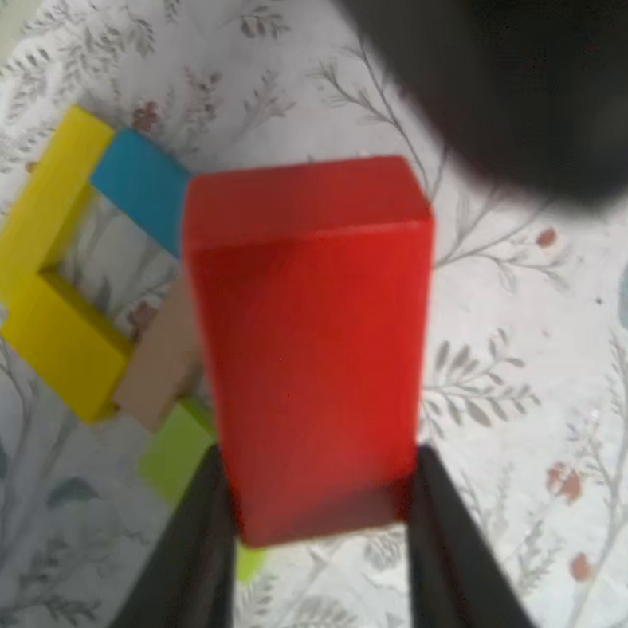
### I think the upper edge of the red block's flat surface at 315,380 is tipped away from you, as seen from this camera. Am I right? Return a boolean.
False

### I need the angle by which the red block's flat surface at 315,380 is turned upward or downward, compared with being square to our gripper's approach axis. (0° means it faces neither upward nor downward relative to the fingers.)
Up by 1 degree

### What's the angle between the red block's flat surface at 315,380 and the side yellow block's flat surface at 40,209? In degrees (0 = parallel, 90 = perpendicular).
41 degrees

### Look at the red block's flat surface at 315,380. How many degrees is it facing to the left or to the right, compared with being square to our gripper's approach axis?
Right by 5 degrees

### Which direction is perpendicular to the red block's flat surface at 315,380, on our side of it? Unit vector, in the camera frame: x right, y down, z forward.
[0.08, 0.65, -0.76]

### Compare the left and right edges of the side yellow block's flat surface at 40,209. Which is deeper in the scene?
Left

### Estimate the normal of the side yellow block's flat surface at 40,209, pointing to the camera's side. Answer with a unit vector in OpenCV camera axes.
[-0.23, 0.05, -0.97]

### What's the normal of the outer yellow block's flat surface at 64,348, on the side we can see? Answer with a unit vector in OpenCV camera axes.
[-0.22, 0.02, -0.97]

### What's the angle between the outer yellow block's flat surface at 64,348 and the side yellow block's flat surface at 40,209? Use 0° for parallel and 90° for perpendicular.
1 degree

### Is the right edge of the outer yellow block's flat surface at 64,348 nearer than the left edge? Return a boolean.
True

